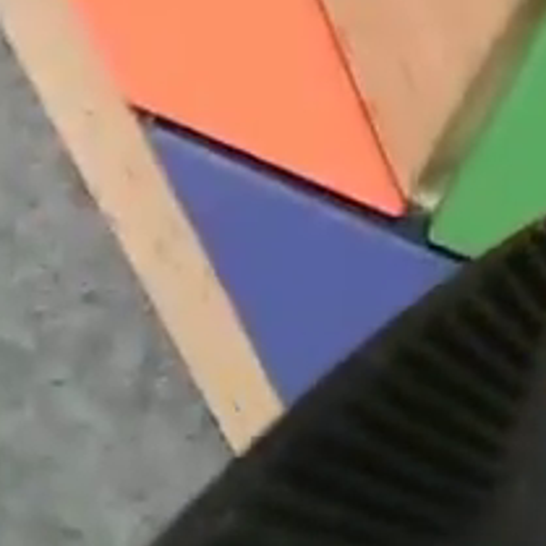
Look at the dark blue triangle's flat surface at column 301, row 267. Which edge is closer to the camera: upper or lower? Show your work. Normal (right, down, forward): [-0.21, 0.57, -0.80]
Result: upper
